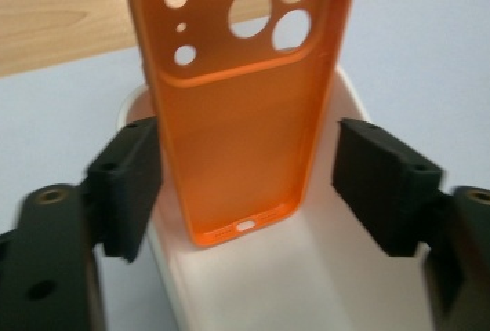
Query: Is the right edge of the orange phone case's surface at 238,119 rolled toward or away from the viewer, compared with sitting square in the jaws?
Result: away
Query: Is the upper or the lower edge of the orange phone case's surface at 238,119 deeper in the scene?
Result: lower
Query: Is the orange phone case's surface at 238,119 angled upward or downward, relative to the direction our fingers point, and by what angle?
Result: 28 degrees down
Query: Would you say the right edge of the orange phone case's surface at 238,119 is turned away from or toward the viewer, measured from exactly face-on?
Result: away
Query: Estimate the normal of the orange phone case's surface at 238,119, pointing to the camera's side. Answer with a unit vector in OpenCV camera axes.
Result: (0.36, 0.67, -0.65)
